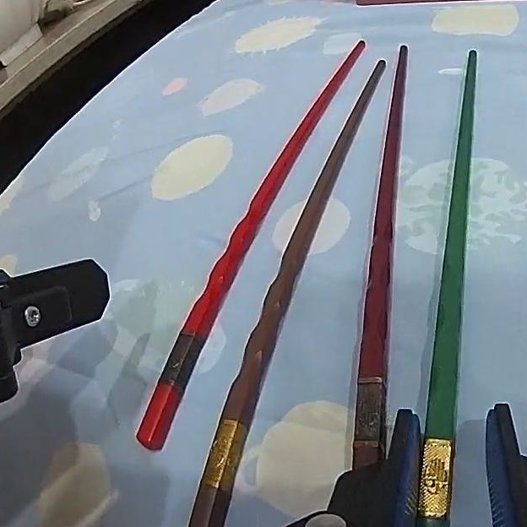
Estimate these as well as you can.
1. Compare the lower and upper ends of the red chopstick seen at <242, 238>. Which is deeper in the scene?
the upper end
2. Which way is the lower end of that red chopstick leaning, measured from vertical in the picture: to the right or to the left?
left
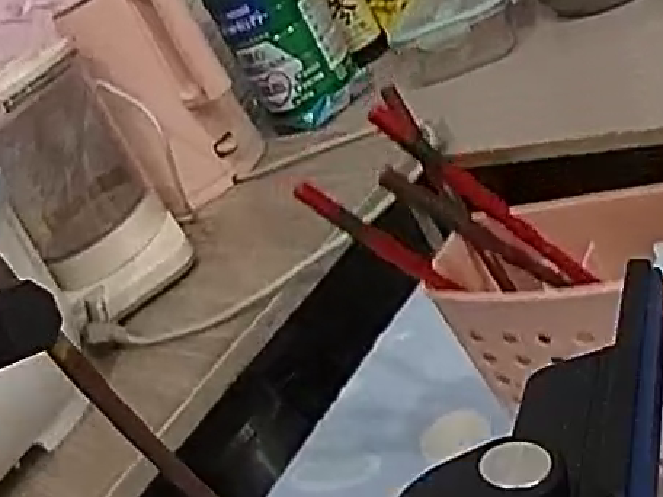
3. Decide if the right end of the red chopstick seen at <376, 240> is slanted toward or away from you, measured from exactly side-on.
away
